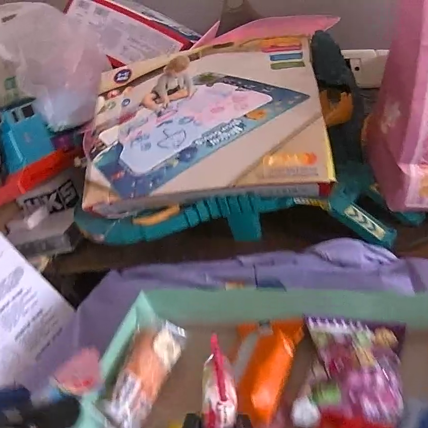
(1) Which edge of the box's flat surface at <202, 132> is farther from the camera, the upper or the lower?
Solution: upper
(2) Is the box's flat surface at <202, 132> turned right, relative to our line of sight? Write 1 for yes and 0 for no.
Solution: 0
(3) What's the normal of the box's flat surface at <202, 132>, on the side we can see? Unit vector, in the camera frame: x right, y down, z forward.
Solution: [-0.27, -0.29, -0.92]
